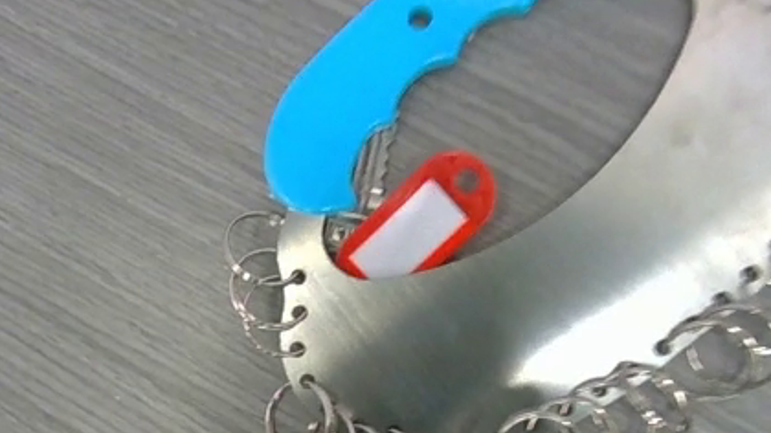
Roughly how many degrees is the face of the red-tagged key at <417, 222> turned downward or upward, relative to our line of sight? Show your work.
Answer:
Normal (right, down, forward): (-0.07, 0.00, -1.00)
Result: 1 degree downward
